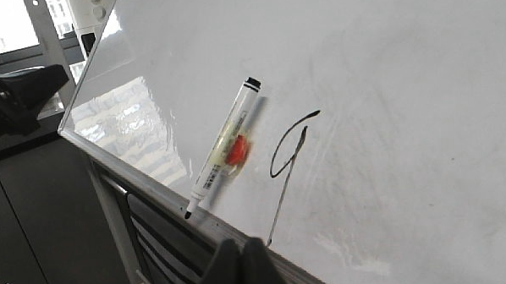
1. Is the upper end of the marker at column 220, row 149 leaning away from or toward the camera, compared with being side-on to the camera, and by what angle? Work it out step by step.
Ends: upper column 254, row 79; lower column 186, row 219
Axis, lower to upper (right, down, forward): x=0.44, y=-0.90, z=-0.06
Result: 6° toward
